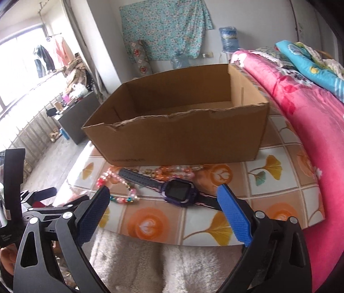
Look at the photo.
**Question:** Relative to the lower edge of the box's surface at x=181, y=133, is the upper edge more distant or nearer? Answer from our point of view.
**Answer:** nearer

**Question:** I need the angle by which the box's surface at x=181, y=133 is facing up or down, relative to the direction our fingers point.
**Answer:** down by 35°

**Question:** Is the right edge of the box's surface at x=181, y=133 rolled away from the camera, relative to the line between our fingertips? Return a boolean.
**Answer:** false

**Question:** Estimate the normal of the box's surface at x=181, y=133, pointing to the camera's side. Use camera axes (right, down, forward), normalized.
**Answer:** x=-0.12, y=0.74, z=-0.66

